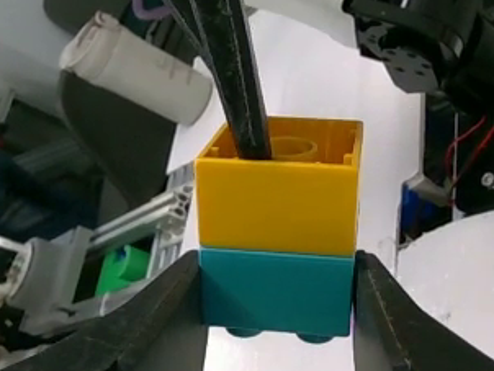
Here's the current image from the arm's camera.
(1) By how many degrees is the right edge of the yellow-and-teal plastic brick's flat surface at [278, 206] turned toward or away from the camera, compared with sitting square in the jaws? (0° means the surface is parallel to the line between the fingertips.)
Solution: 8 deg toward the camera
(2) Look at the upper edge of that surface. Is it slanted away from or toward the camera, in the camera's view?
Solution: toward the camera
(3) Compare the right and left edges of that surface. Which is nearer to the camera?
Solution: the right edge
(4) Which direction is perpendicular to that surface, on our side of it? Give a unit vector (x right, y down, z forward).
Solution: (-0.22, 0.39, -0.89)
